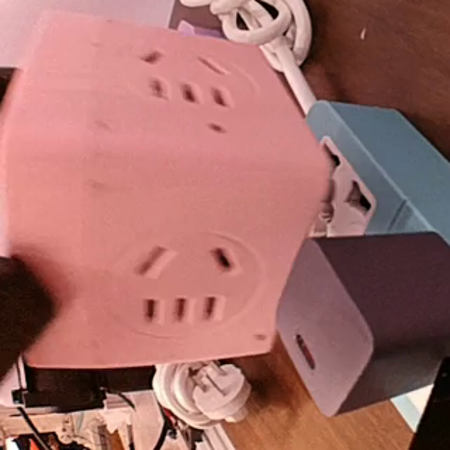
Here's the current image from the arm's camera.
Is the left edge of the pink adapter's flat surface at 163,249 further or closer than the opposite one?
Closer
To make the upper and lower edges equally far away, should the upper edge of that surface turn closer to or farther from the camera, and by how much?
Turn it 43 degrees farther from the camera
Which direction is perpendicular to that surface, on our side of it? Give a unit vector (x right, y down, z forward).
(0.25, 0.63, -0.73)
